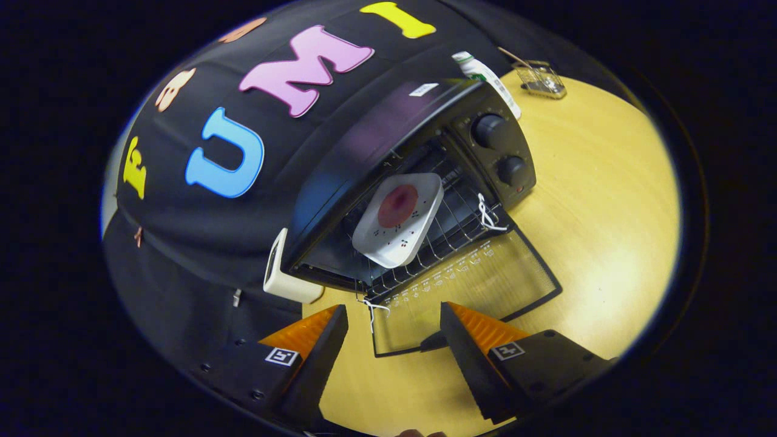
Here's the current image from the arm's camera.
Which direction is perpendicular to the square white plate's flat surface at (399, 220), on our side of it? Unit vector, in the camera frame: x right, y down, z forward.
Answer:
[-0.65, -0.45, -0.61]
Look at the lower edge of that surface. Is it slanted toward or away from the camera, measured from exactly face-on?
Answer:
toward
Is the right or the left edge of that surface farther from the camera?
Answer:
left
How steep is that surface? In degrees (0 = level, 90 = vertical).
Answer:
4°
